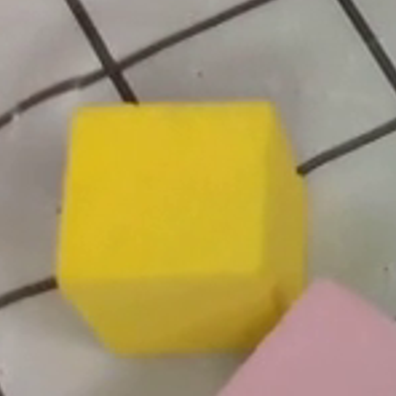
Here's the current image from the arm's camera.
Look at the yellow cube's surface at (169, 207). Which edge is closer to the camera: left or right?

the right edge

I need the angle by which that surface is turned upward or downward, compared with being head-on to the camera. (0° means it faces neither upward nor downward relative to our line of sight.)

25 deg upward

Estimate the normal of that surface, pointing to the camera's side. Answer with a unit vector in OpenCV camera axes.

(-0.25, -0.42, -0.88)

